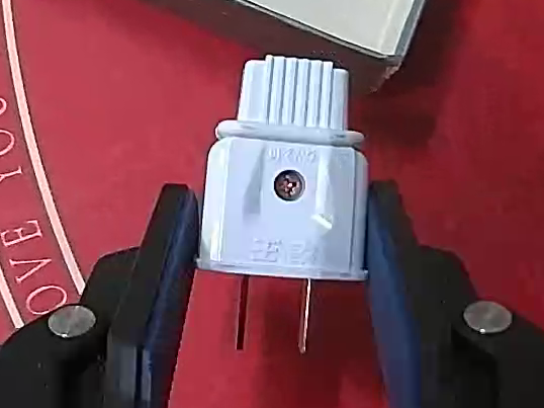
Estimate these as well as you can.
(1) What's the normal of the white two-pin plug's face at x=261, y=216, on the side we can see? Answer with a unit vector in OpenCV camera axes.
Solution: [0.14, -0.14, -0.98]
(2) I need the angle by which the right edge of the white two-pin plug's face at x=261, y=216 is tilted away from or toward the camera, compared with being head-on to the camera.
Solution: away by 7°
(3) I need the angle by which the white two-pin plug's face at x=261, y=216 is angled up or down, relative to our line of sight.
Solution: up by 7°
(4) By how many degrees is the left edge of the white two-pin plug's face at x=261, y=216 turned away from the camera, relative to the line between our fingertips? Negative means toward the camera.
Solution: -7
